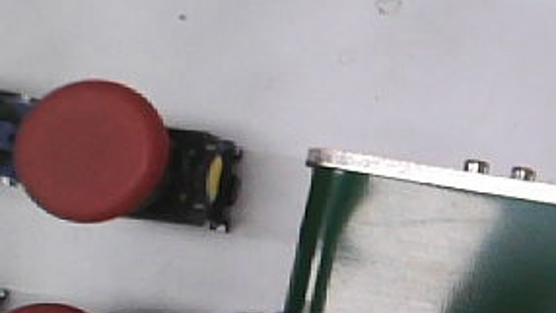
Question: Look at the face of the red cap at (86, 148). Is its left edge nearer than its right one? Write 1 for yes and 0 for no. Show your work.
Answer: Normal (right, down, forward): [-0.26, -0.14, -0.95]
Result: 0

